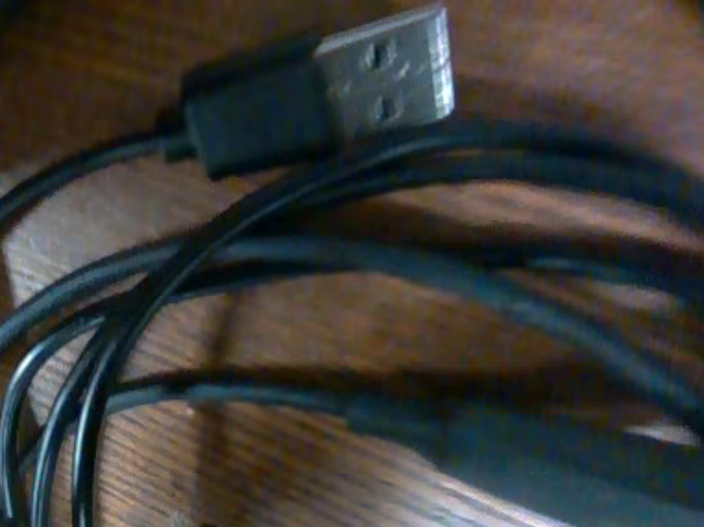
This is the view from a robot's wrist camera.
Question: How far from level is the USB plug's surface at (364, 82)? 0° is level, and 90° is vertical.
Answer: 12°

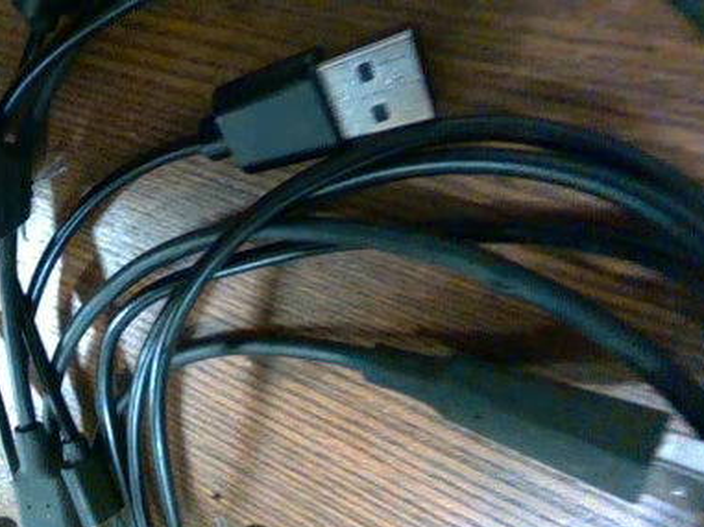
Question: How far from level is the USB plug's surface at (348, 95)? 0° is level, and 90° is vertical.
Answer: 12°

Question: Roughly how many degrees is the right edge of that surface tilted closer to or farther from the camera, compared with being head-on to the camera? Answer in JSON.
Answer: {"direction": "closer", "degrees": 7}

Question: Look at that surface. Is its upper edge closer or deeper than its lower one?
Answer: closer

